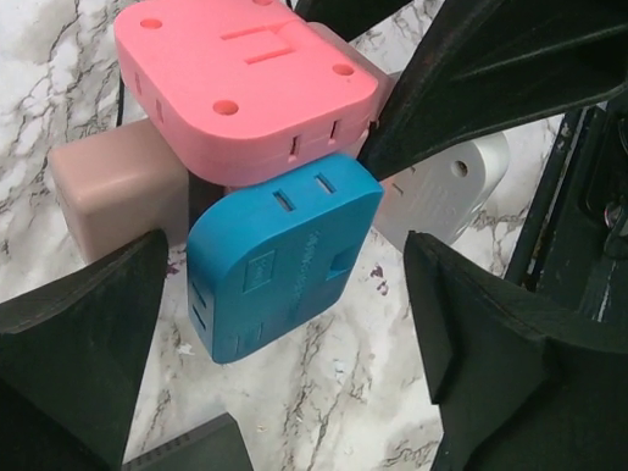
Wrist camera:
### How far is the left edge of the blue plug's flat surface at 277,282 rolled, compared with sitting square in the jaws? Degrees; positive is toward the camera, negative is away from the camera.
34

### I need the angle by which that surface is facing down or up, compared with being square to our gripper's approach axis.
1° down

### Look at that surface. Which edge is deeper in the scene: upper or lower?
the lower edge

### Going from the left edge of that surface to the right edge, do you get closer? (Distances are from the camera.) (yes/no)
no

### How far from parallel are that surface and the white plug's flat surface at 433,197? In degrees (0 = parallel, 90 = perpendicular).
78°

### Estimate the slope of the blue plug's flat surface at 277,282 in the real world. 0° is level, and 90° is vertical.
59°

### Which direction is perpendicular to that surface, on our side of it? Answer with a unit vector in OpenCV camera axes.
x=0.56, y=0.70, z=-0.45

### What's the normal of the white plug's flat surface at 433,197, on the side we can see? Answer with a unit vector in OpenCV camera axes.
x=-0.68, y=0.49, z=-0.54

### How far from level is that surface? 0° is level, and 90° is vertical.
79°

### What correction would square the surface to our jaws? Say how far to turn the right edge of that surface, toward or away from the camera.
turn it 43° away from the camera

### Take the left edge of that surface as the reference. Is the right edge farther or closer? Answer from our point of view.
closer

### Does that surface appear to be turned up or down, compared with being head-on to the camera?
down

